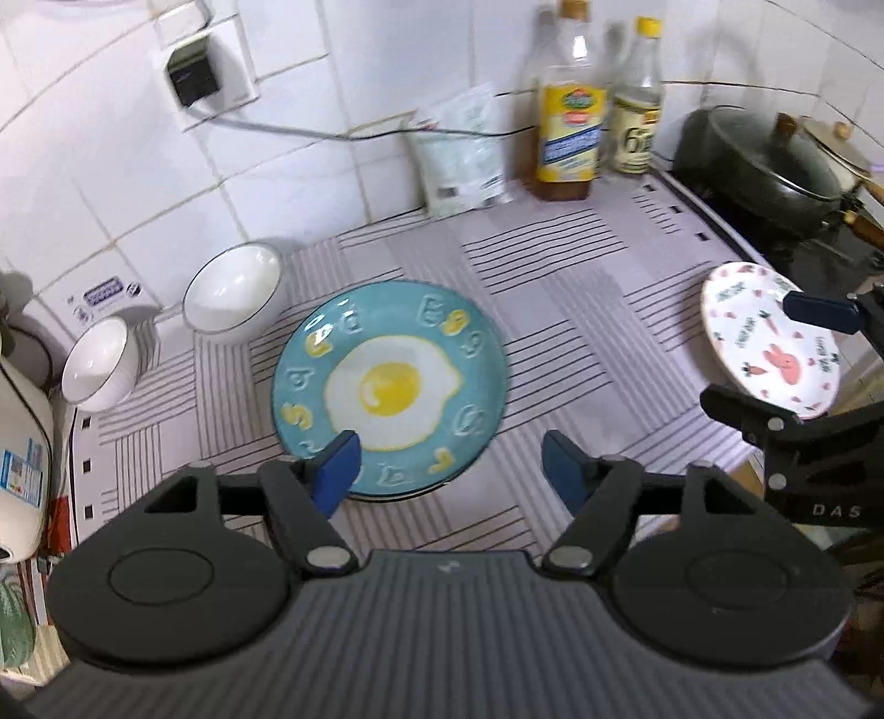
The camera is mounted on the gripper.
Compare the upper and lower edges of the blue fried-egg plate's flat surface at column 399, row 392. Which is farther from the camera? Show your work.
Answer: Normal (right, down, forward): x=-0.07, y=-0.51, z=-0.85
Result: upper
